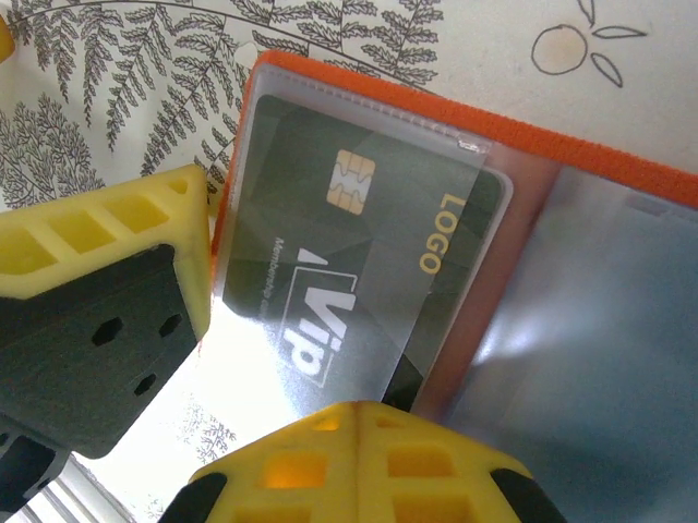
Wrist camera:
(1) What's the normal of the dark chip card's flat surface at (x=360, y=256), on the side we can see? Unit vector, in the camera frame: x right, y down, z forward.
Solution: [-0.45, 0.22, -0.86]
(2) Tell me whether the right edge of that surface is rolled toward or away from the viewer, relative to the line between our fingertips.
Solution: Toward
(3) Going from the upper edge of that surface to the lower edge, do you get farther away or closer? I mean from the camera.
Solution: Farther away
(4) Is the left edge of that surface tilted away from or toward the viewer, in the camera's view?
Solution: Away
